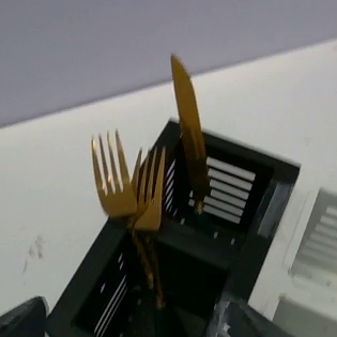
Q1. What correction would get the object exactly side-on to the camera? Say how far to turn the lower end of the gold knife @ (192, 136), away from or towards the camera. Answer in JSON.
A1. {"turn": "towards", "degrees": 9}

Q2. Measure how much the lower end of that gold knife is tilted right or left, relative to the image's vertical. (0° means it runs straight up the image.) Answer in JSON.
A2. {"direction": "right", "degrees": 10}

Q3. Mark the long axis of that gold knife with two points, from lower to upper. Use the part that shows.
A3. (206, 212) and (177, 53)

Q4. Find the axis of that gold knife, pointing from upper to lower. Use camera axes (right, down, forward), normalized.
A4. [0.21, 0.96, 0.21]

